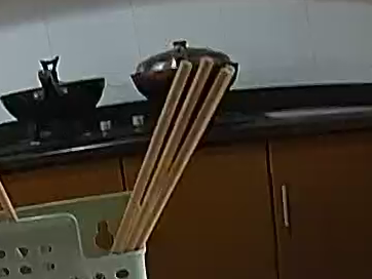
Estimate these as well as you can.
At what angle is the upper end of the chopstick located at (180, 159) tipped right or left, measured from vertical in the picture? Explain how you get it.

Ends: upper (231, 66); lower (130, 254)
Result: 28 degrees right

